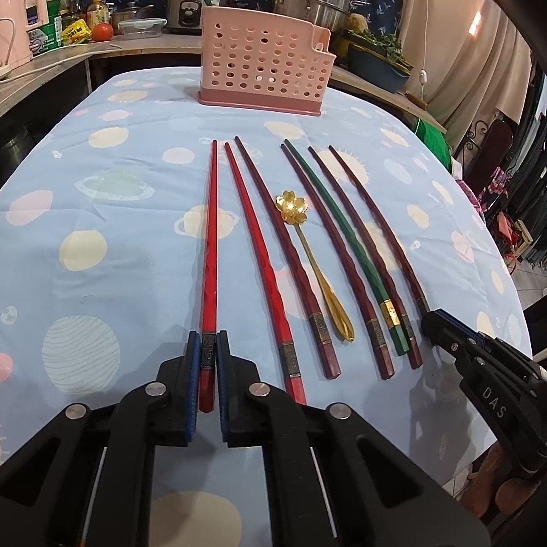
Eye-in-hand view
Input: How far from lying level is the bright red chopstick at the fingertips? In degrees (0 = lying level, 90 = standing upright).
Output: 3°
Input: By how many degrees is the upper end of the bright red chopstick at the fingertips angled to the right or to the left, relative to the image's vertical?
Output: to the right by 2°
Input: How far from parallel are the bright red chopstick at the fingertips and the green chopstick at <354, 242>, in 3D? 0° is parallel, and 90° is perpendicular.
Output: 13°
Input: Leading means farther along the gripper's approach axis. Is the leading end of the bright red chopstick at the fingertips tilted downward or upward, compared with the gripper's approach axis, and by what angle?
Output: upward by 39°
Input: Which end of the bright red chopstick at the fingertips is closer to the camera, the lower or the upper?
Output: the lower end
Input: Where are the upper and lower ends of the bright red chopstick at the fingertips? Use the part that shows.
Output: <214, 140> and <206, 412>
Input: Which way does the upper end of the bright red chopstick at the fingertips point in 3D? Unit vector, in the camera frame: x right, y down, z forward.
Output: (-0.12, -0.82, 0.56)
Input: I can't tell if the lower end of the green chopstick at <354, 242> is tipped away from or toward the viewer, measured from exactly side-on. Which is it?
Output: toward the viewer
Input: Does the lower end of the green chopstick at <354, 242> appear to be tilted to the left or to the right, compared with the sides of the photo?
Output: to the right
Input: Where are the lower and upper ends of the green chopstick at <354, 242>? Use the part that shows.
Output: <404, 354> and <284, 139>
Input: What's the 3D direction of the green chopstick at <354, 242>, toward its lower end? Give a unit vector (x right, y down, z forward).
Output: (0.31, 0.84, -0.45)
